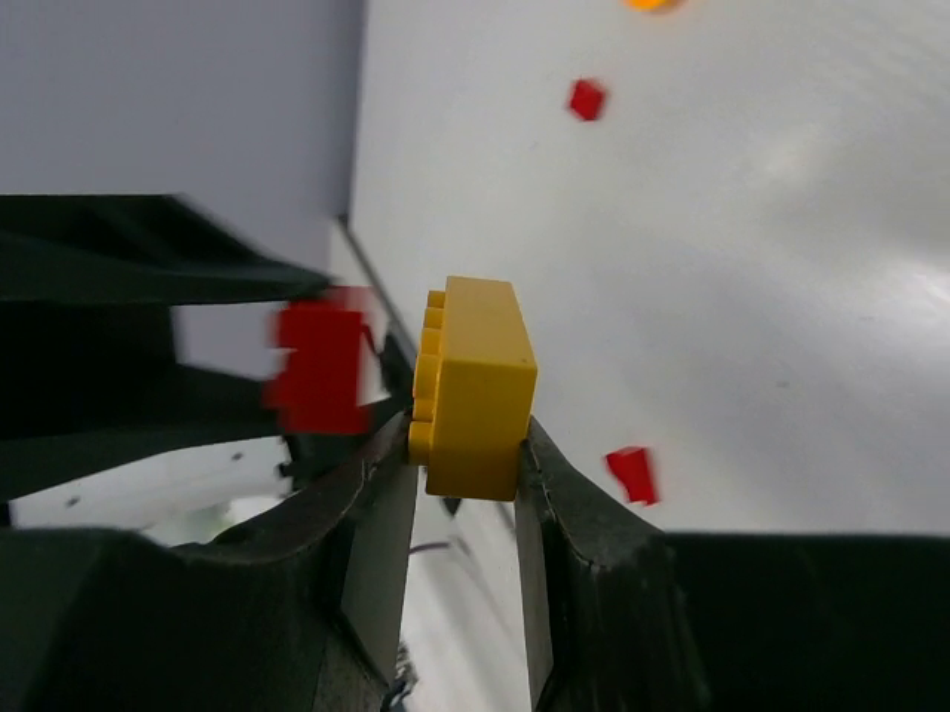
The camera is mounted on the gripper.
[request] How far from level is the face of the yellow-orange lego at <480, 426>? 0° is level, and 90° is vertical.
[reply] 60°
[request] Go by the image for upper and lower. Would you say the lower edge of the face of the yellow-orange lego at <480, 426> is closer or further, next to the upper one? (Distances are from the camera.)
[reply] Further
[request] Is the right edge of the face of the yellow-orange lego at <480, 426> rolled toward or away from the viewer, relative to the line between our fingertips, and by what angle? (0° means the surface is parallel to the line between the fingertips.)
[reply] Away by 1°
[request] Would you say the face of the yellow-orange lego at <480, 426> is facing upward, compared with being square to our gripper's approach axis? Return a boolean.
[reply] True
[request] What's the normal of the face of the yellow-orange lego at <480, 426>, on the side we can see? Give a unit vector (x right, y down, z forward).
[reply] x=-0.02, y=0.34, z=-0.94
